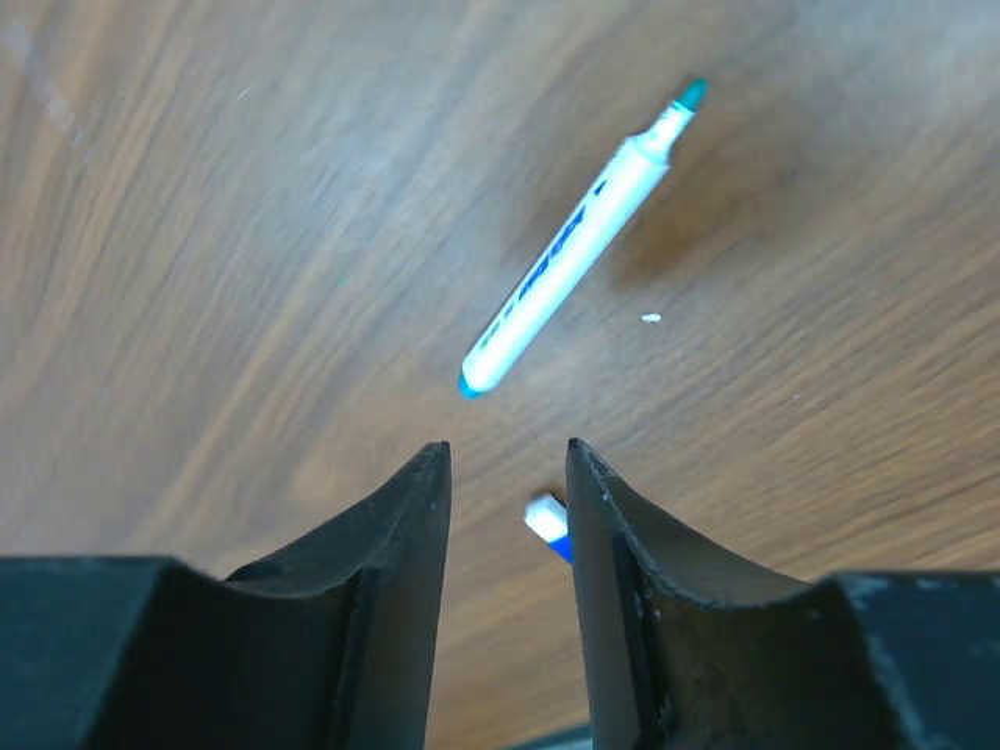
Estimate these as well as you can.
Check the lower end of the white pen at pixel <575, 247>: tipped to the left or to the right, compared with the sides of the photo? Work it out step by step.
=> Ends: lower <462, 394>; upper <704, 80>
Result: Left
